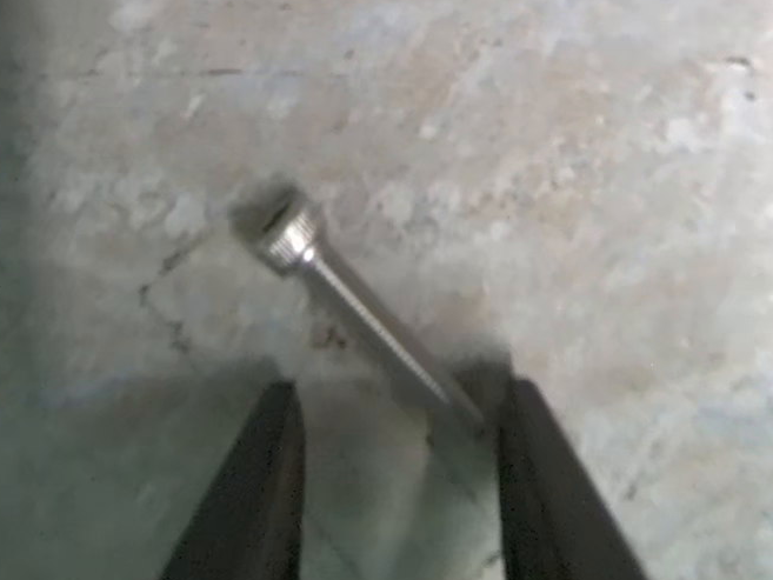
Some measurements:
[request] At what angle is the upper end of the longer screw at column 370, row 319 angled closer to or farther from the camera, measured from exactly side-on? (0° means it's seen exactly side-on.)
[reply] Closer by 22 deg
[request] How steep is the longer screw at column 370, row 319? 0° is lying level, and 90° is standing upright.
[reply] 0 deg
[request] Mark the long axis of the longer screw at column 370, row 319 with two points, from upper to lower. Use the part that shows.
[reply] column 268, row 212 and column 482, row 435
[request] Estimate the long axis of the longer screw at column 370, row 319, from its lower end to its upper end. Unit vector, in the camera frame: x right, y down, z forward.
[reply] [-0.69, -0.63, -0.36]
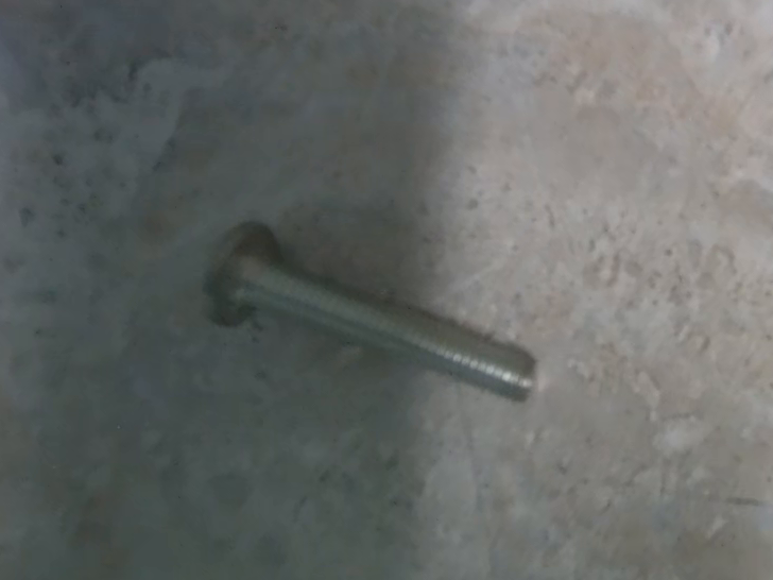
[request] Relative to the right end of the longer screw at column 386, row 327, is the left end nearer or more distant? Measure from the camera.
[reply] More distant
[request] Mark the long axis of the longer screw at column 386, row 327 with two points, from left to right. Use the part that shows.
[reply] column 211, row 262 and column 535, row 381
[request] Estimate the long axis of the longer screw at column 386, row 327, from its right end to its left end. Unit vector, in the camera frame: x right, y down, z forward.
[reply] [-0.86, -0.33, 0.38]
